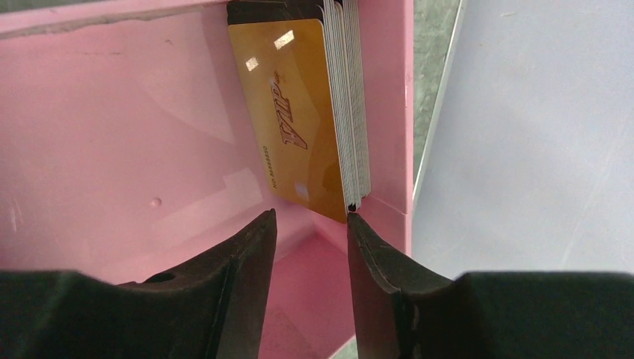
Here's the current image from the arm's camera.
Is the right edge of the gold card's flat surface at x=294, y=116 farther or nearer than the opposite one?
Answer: nearer
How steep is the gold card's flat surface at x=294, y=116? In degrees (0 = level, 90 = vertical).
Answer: 81 degrees
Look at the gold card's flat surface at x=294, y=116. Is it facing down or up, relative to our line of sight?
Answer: down
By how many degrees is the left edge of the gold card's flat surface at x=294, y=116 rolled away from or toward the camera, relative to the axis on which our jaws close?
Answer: 40 degrees away from the camera
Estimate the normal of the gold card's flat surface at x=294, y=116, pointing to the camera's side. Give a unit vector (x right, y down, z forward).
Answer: [-0.66, 0.48, -0.58]
